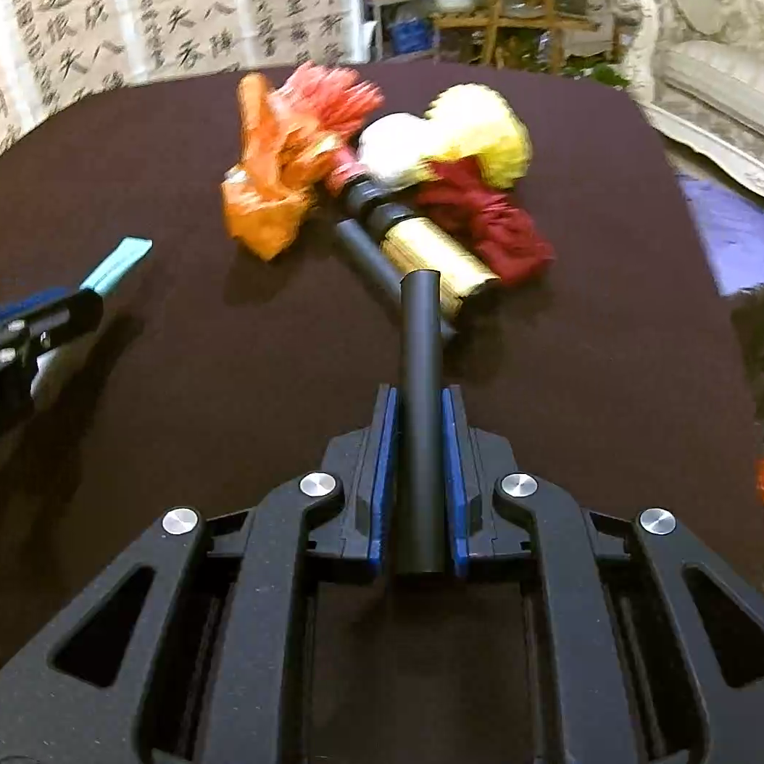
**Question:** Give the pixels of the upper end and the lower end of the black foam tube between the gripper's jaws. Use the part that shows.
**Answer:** [421, 269] and [418, 575]

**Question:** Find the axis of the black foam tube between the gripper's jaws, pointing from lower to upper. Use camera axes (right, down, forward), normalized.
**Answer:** x=0.06, y=-0.88, z=0.47

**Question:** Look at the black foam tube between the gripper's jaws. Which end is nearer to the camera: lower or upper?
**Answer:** Lower.

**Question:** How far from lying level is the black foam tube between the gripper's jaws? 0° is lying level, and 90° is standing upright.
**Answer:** 4 deg.

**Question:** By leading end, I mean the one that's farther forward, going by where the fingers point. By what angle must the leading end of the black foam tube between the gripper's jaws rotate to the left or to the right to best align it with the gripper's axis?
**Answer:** Turn it 1 deg left.

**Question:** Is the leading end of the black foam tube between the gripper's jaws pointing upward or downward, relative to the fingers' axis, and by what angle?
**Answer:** 35 deg up.

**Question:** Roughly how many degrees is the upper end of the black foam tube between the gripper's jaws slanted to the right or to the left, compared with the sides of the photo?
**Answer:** 1 deg right.

